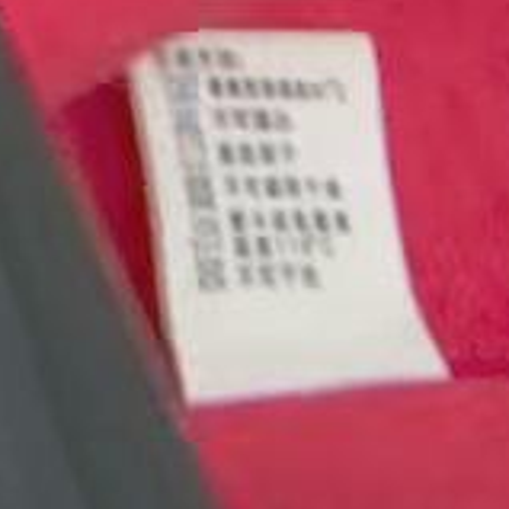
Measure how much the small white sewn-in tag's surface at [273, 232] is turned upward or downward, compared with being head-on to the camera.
up by 13 degrees
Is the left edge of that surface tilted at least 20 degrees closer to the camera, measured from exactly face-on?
yes
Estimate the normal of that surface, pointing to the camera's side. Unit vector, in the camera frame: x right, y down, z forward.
[0.60, -0.17, -0.79]
